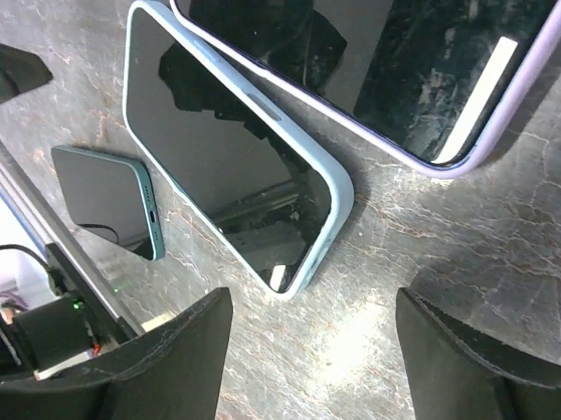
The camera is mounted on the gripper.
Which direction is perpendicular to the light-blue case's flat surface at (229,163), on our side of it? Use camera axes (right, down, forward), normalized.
[-0.71, 0.27, -0.64]
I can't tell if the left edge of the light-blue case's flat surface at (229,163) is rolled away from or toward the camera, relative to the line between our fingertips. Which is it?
away from the camera
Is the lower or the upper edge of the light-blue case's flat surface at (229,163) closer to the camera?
the upper edge
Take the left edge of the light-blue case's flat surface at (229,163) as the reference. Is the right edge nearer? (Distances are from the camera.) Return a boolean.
true
